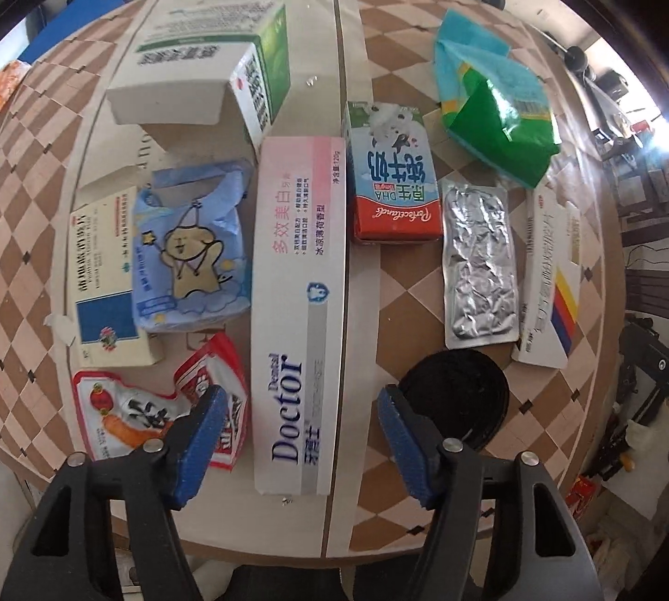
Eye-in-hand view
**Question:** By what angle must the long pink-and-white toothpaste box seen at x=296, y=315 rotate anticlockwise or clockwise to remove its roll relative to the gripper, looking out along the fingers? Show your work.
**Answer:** Ends: upper x=303, y=134; lower x=289, y=496
Axis, lower to upper (right, down, forward): x=0.04, y=-1.00, z=0.03
Fingers: x=-0.12, y=-0.22, z=0.97
Result: turn it anticlockwise by 2°

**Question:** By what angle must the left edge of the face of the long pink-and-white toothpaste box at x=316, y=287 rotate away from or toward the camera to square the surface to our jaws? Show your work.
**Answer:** Normal (right, down, forward): x=0.03, y=-0.01, z=-1.00
Line between the fingertips: x=0.99, y=0.01, z=0.13
Result: turn it toward the camera by 5°

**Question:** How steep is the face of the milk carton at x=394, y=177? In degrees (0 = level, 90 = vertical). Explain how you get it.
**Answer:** Normal (right, down, forward): x=0.11, y=0.01, z=-0.99
Up: x=0.10, y=0.03, z=-0.99
Result: 1°

